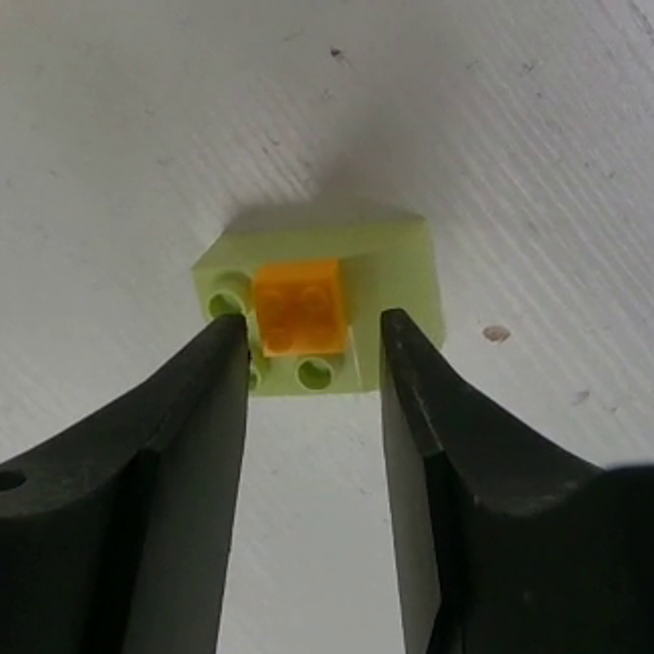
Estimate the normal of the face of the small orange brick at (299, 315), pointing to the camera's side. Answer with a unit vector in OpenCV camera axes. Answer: (-0.20, 0.38, -0.90)
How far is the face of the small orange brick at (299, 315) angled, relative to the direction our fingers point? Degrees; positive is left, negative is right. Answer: 13
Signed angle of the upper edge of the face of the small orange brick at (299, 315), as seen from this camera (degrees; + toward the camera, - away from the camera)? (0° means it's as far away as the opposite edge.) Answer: 22
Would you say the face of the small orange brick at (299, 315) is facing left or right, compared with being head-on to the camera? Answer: left
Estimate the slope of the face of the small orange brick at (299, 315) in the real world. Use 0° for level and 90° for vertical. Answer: 6°
